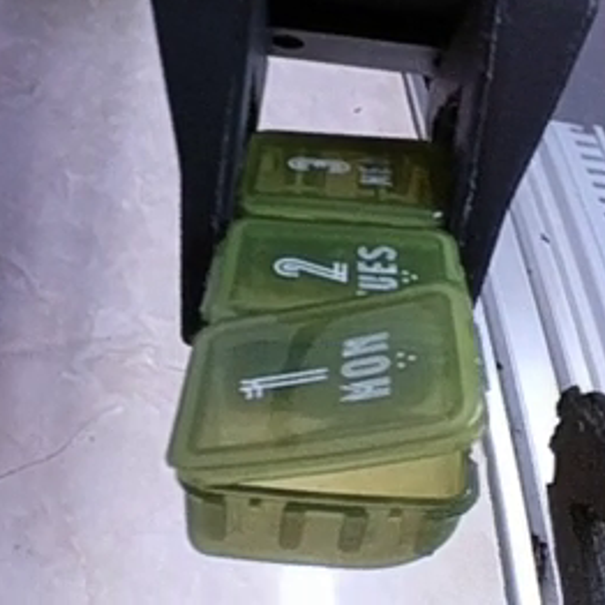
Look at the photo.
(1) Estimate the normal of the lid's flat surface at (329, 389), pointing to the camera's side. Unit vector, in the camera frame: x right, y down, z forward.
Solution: x=-0.08, y=-0.72, z=-0.69
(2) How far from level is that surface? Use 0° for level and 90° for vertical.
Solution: 26 degrees
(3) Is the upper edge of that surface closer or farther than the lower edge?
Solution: farther
